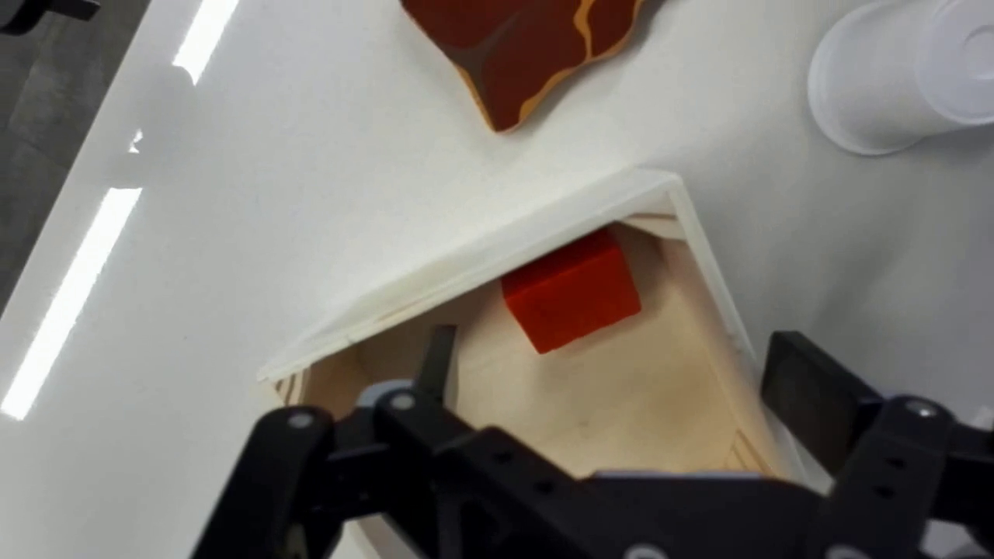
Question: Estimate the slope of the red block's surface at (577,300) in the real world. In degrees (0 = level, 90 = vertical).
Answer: 22 deg

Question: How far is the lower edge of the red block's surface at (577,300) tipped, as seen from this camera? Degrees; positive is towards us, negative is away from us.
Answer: -37

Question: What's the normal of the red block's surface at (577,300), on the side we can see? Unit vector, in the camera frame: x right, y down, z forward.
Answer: x=0.09, y=0.56, z=-0.83

